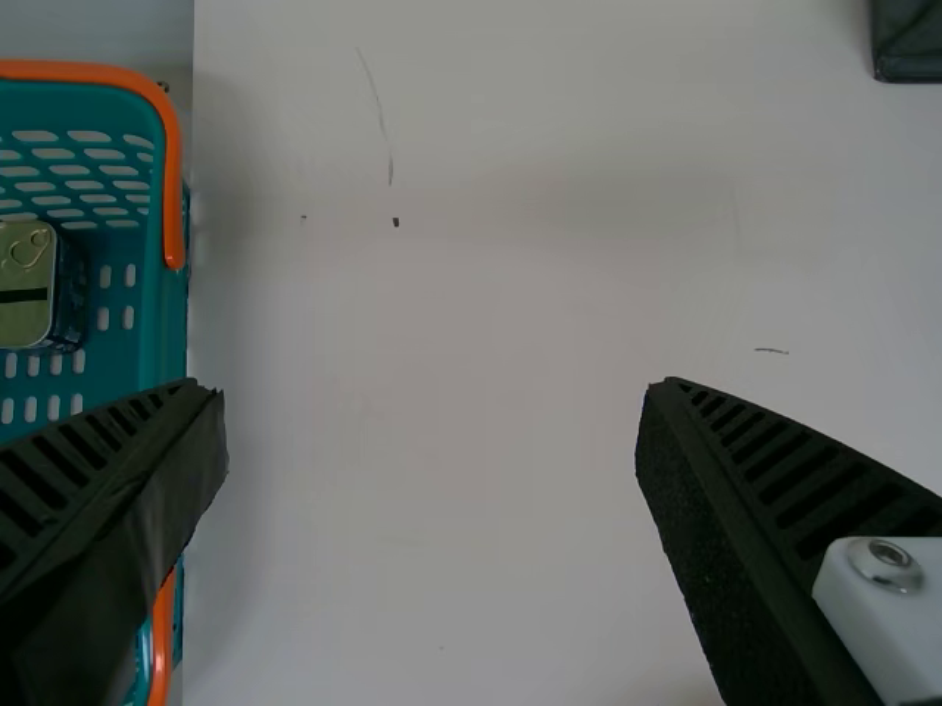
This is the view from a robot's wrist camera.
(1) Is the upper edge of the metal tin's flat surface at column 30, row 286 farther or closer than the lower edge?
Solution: farther
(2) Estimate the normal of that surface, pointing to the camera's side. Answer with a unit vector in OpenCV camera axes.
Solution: x=0.05, y=-0.20, z=-0.98
